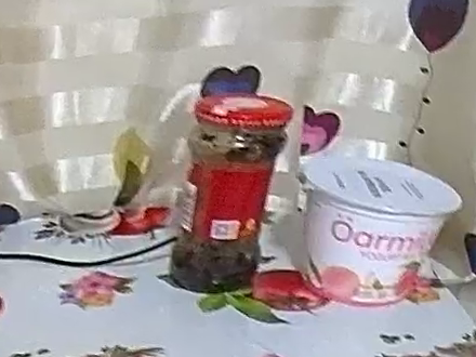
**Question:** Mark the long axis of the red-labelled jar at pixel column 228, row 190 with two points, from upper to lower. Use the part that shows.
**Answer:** column 249, row 90 and column 214, row 291

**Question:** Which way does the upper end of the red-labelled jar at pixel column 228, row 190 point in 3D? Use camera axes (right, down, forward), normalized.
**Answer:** [0.11, -0.94, -0.33]

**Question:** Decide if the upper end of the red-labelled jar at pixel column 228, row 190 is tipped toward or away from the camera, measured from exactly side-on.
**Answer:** Toward.

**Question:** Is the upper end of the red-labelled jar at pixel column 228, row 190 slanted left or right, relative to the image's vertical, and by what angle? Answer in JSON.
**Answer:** {"direction": "right", "degrees": 10}

